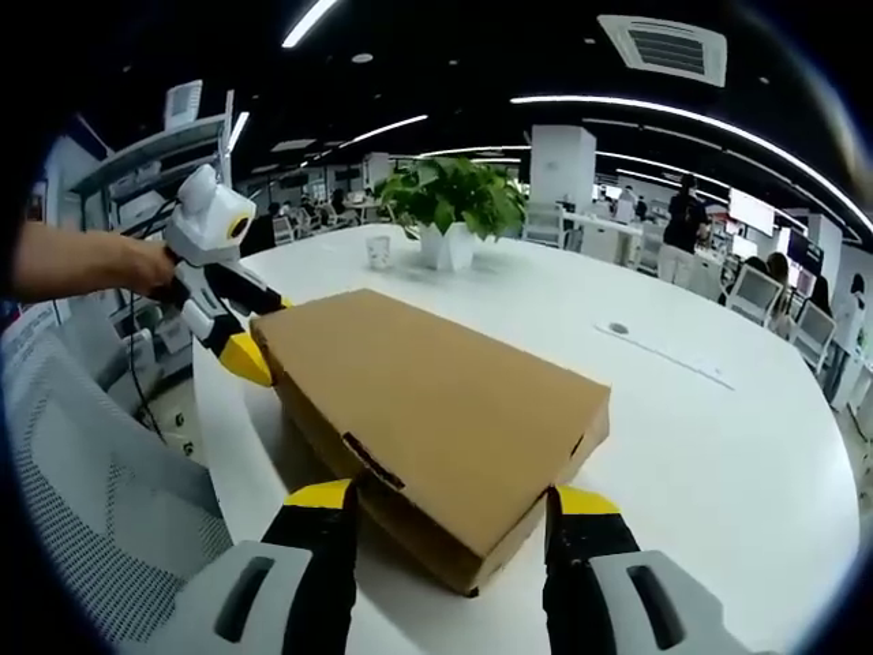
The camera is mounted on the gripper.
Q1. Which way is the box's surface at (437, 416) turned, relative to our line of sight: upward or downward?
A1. Up

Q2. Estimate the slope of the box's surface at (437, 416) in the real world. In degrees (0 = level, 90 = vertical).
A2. 2 degrees

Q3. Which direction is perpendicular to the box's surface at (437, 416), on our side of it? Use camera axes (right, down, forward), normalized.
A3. (0.01, -0.88, -0.48)

